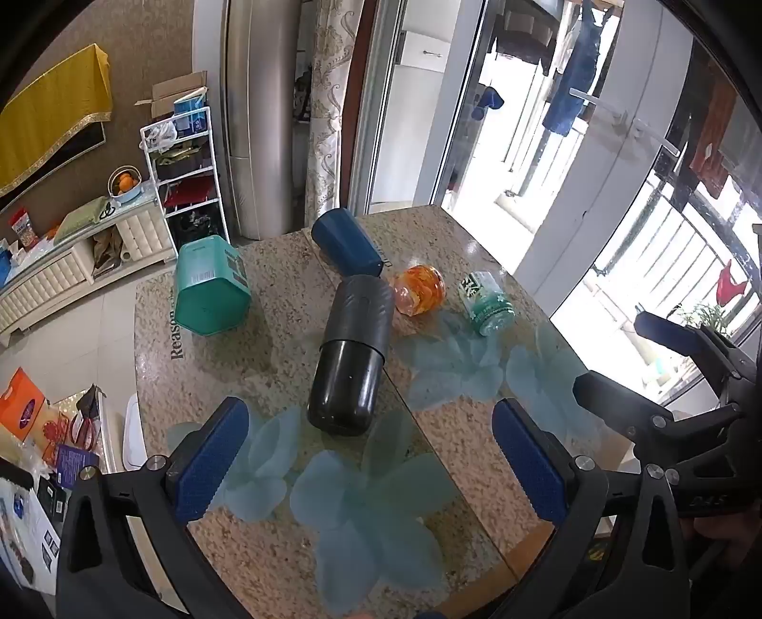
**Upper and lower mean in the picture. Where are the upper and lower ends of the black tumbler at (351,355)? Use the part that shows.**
(367,274) and (336,435)

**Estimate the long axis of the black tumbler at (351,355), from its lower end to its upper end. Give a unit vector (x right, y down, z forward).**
x=0.13, y=-0.83, z=0.54

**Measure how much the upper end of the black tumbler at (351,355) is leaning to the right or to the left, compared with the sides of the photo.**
11 degrees right.

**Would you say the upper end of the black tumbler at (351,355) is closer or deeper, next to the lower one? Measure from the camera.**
Deeper.

